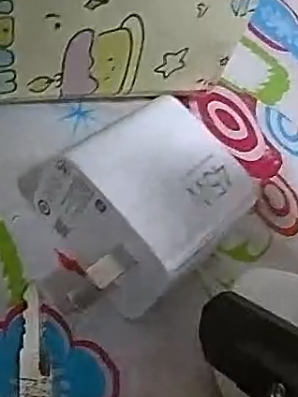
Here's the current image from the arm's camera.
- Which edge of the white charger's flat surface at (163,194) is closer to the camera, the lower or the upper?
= Lower
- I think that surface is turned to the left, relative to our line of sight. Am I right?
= No
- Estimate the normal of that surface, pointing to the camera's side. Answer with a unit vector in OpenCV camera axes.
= x=0.45, y=-0.58, z=-0.68
